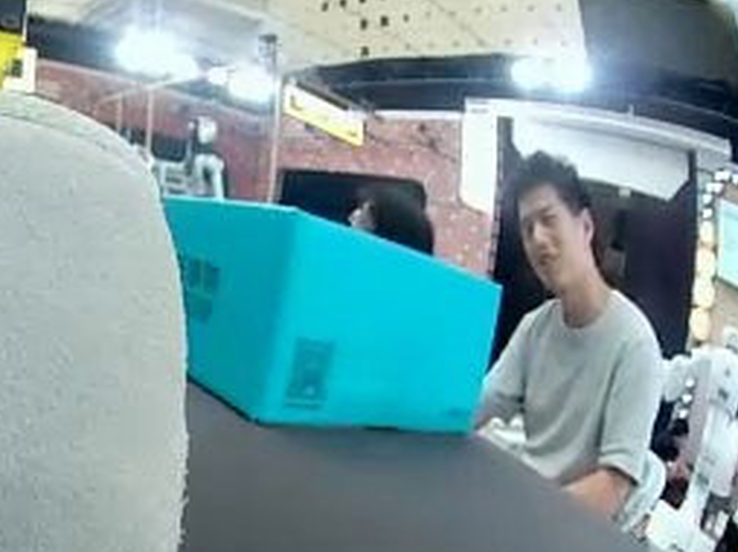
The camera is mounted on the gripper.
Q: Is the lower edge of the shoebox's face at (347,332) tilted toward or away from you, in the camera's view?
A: away
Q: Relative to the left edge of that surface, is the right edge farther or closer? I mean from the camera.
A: farther
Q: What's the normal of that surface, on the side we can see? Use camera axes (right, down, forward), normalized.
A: [0.73, 0.18, -0.66]
